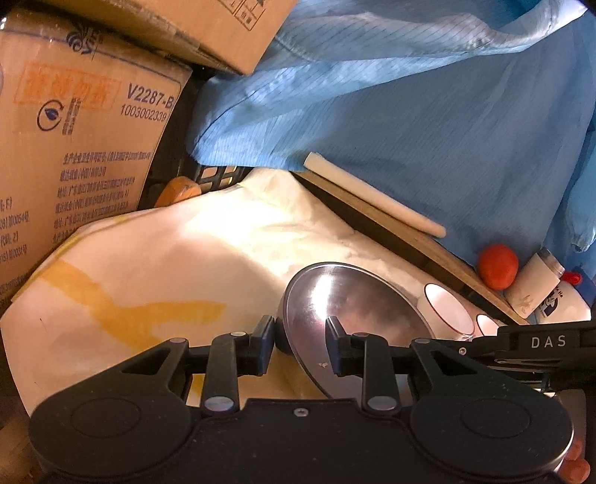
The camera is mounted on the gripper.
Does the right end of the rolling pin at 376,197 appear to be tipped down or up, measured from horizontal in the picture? down
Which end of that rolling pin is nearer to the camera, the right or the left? left
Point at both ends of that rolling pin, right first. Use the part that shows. 444,237 and 305,161
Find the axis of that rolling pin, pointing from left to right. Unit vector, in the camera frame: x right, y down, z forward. [0.90, 0.41, 0.11]
